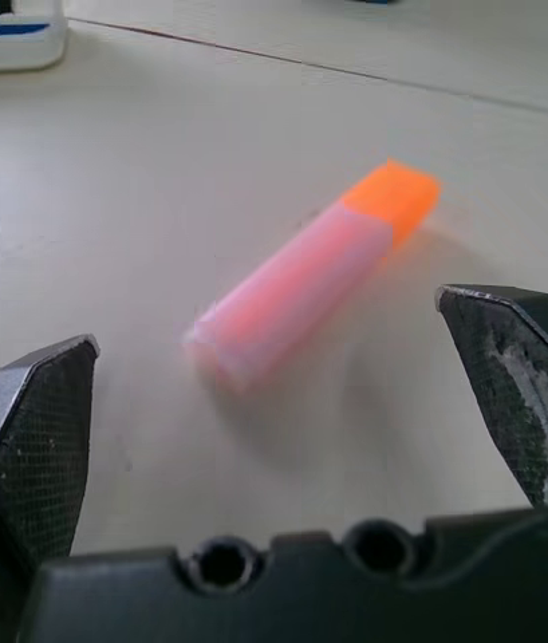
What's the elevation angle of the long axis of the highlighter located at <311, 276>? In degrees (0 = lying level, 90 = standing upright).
7°
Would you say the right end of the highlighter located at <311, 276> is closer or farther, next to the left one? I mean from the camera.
farther
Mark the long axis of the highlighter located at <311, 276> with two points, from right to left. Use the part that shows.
<427, 170> and <205, 372>
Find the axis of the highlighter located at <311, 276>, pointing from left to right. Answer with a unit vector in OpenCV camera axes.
[0.63, -0.59, 0.51]
